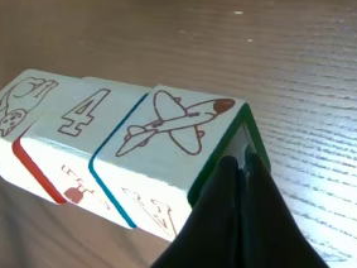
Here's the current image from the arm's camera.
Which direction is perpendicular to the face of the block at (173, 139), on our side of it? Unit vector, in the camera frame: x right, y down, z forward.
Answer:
(-0.30, -0.66, -0.69)
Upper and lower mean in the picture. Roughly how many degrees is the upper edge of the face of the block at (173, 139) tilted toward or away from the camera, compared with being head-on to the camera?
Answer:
away from the camera by 43 deg
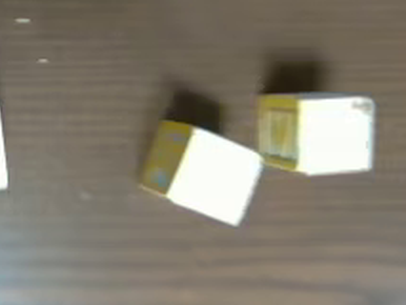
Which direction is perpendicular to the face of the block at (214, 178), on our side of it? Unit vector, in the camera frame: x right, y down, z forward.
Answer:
(0.47, 0.18, -0.86)
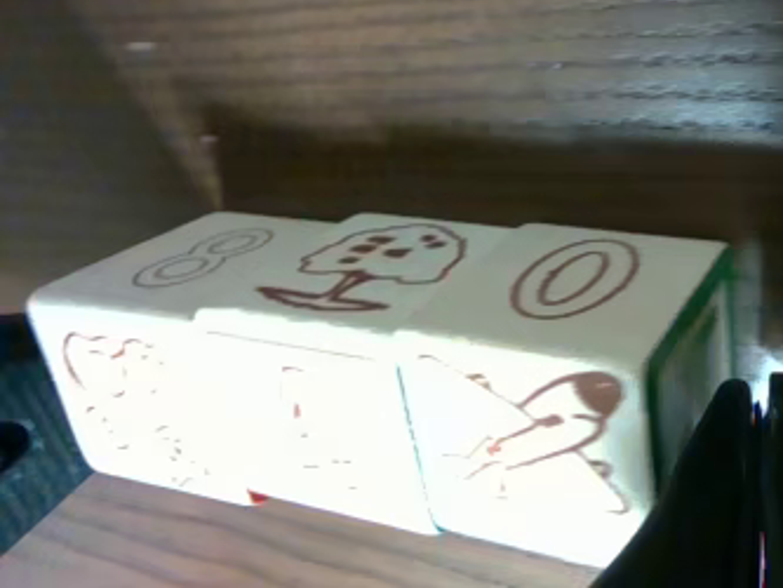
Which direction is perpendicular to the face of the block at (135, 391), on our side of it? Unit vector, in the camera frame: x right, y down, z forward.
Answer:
(-0.60, 0.49, -0.63)
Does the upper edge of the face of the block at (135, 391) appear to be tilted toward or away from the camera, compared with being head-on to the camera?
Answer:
toward the camera
